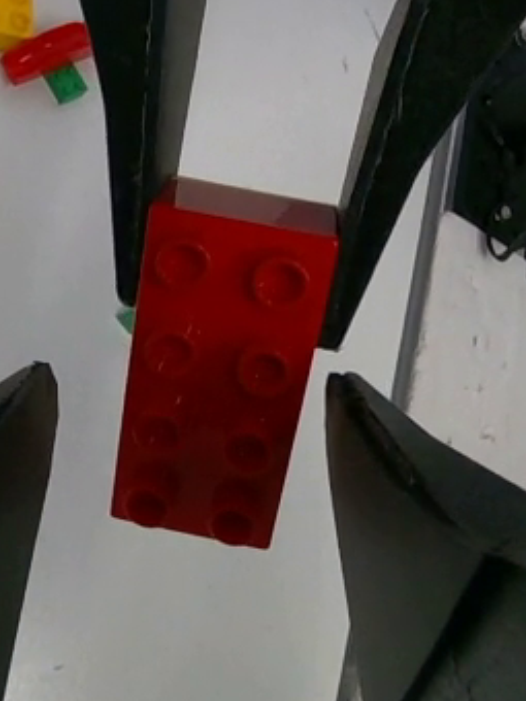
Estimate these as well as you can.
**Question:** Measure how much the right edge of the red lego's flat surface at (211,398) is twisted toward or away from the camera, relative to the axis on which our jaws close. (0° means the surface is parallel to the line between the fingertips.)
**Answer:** 4° toward

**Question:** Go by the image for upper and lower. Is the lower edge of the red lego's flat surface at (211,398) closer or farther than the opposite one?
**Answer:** farther

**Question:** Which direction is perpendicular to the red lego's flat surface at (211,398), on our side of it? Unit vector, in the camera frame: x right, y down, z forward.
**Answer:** [-0.03, 0.40, -0.92]

